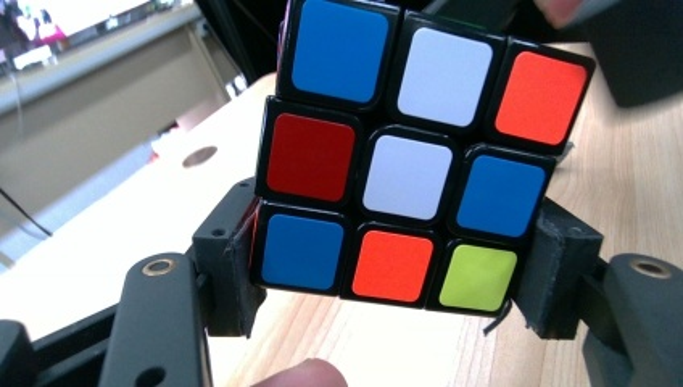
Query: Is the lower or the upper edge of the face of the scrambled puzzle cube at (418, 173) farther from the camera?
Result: Lower
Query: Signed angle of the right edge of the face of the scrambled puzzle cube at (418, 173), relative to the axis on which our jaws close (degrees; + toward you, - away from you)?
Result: 0
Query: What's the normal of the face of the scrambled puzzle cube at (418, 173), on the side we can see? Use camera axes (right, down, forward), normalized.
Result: (0.01, 0.27, -0.96)
